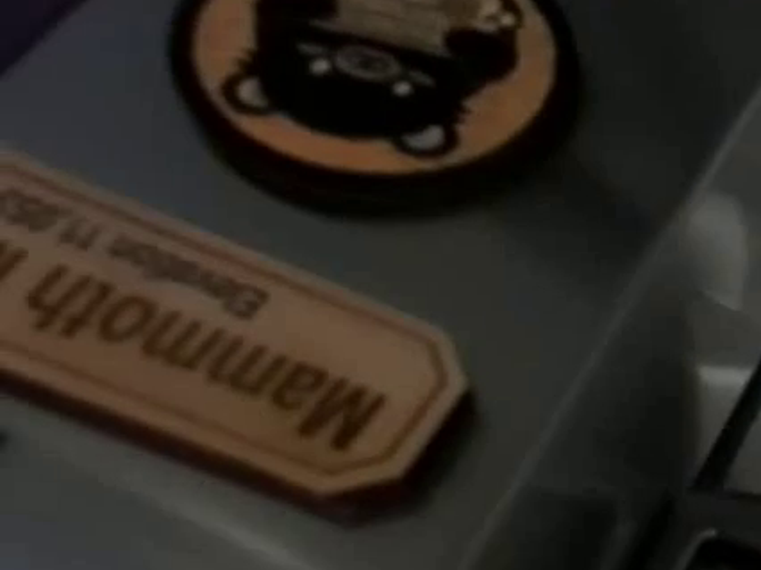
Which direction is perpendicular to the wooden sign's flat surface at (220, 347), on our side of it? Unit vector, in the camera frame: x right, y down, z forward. x=-0.19, y=-0.57, z=-0.80
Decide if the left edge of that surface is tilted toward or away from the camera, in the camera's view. away from the camera
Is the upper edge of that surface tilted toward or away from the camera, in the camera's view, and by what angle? 33° away from the camera
